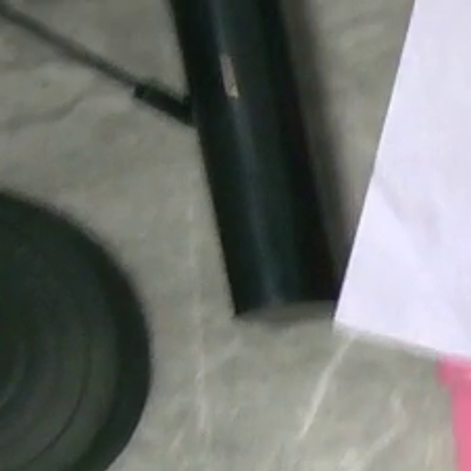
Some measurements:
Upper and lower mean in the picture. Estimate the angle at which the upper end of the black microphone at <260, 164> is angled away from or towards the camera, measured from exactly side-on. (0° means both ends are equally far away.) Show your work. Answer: Ends: upper <228, 0>; lower <288, 310>
Axis, lower to upper (right, down, forward): [-0.13, -0.96, 0.27]
Result: away from the camera by 19°
